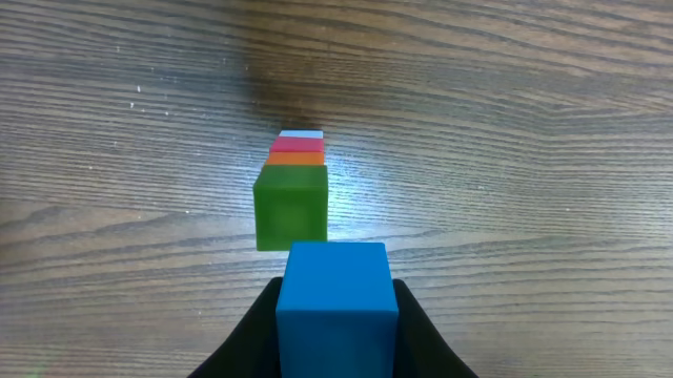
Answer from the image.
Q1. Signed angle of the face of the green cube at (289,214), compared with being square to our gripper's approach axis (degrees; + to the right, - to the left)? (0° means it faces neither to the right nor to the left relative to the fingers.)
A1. 4

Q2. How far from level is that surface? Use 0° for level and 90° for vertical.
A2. 2 degrees

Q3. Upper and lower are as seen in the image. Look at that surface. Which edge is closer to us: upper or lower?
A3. the upper edge

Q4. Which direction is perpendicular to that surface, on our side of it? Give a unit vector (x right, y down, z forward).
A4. [0.00, 0.33, -0.94]

